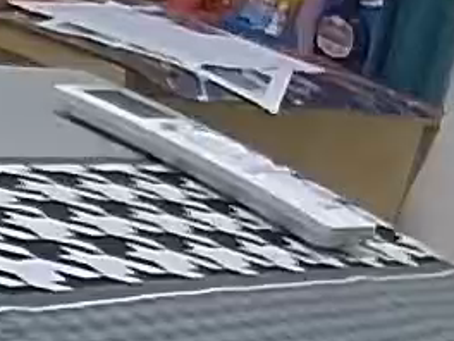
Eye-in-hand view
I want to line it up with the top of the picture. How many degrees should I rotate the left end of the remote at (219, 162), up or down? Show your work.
Ends: left (58, 86); right (373, 249)
Result: Turn it down by 27°.

